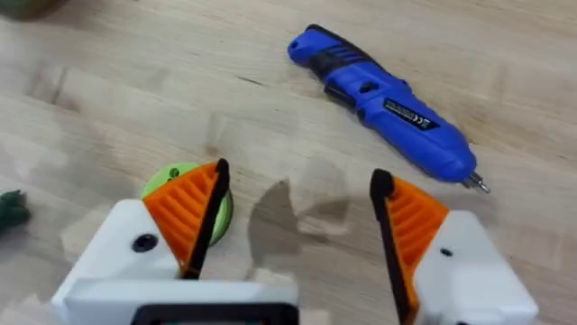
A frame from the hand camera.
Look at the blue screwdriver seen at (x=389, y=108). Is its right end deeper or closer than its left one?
Closer

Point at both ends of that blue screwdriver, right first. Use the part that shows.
(x=488, y=192) and (x=299, y=31)

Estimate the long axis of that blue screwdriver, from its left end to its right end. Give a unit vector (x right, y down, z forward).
x=0.69, y=0.68, z=-0.23

